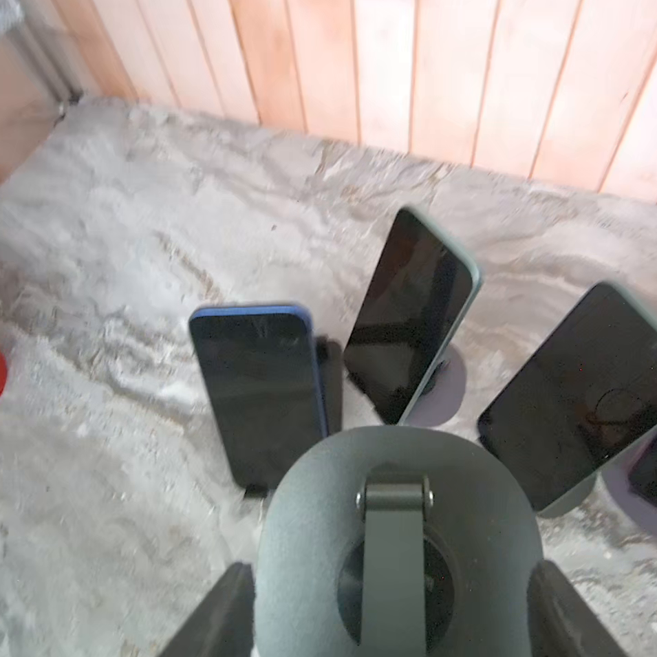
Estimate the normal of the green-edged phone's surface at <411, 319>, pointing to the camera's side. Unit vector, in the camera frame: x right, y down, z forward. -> [-0.80, 0.25, -0.54]
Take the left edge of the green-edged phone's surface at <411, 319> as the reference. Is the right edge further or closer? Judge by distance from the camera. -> Closer
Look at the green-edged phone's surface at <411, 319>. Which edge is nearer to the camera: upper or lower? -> Upper
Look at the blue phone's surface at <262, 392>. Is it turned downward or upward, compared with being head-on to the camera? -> Down
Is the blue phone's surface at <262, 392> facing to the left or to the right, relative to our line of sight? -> Left
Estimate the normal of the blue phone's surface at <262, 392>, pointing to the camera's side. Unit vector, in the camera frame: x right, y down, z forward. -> [-0.11, 0.56, -0.82]
